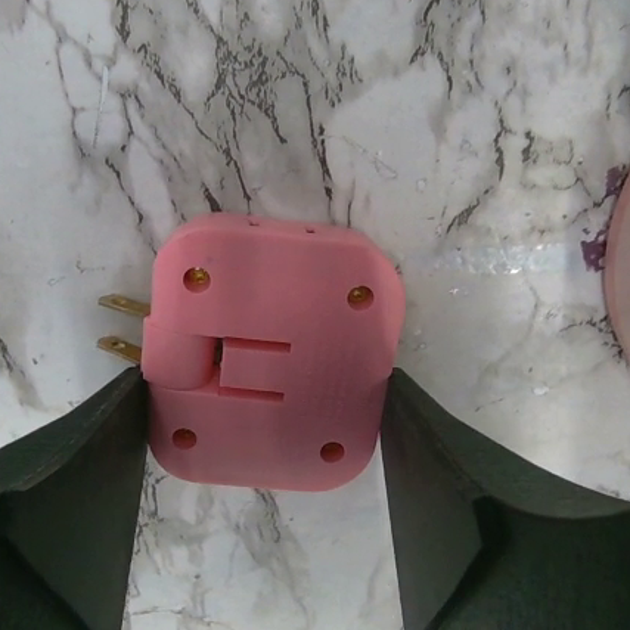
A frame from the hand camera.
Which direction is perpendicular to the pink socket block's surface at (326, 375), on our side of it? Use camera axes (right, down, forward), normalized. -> x=0.04, y=0.33, z=-0.94
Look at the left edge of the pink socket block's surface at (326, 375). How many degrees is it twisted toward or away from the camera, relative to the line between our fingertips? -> 0°
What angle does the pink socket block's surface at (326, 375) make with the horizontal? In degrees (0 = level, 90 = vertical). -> 1°
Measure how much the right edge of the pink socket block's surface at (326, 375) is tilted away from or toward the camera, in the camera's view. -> away from the camera by 4°
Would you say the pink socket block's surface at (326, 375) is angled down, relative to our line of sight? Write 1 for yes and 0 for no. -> 1
